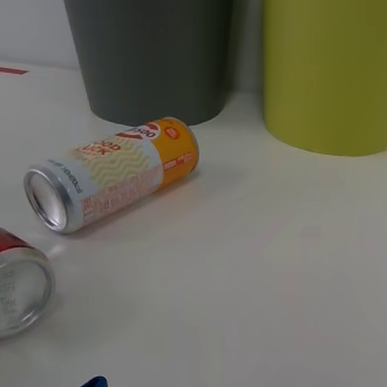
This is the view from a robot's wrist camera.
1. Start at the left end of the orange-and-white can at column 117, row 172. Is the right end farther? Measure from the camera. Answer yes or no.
Yes
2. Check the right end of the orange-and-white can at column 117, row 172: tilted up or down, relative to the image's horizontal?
Up
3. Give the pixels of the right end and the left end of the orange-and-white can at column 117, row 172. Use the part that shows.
column 194, row 137 and column 34, row 210
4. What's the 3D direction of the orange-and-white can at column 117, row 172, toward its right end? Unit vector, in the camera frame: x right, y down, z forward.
x=0.67, y=-0.39, z=0.63
